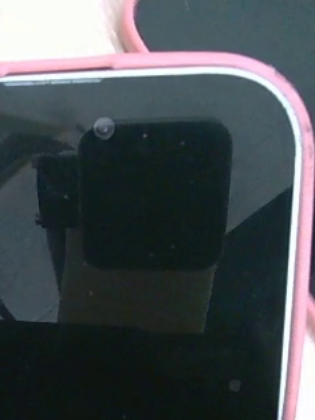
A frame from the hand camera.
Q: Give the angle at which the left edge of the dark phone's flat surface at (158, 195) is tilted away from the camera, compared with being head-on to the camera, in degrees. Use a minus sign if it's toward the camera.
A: -2
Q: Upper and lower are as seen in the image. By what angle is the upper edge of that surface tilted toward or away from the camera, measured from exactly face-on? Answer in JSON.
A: {"direction": "toward", "degrees": 1}
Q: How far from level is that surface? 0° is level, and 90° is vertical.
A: 9°.
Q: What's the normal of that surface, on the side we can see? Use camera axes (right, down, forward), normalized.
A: x=0.04, y=0.05, z=-1.00
